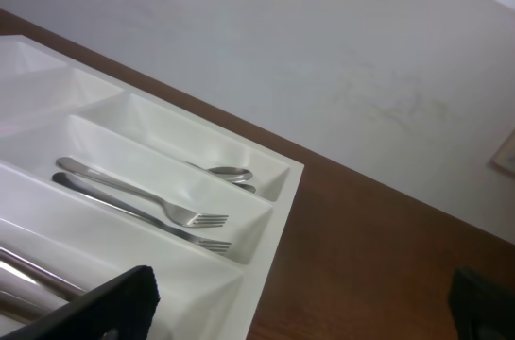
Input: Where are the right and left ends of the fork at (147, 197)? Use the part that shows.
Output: (221, 230) and (58, 158)
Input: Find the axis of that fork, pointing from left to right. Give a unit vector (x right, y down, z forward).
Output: x=0.91, y=0.41, z=-0.10
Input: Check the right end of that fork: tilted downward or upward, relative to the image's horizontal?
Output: Downward.
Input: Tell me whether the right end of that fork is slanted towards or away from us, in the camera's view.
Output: Towards us.
